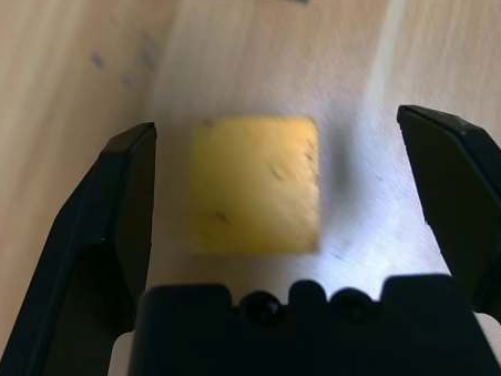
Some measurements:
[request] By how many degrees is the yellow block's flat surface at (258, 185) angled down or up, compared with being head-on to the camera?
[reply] 2 deg down
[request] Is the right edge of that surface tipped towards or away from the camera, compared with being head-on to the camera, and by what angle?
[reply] 3 deg away
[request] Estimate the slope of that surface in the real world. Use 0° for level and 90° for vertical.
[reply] 0 deg
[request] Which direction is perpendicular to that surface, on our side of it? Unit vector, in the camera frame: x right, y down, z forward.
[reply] (0.03, 0.03, -1.00)
